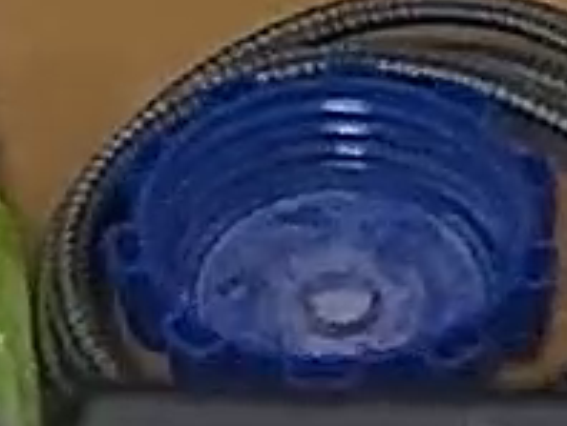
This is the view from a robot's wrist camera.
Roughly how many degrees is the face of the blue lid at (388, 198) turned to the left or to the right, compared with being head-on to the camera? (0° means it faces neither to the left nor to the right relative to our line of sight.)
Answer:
to the left by 8 deg
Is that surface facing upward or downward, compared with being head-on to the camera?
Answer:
upward
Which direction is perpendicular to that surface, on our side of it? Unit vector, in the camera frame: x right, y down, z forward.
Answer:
[-0.13, -0.65, -0.75]
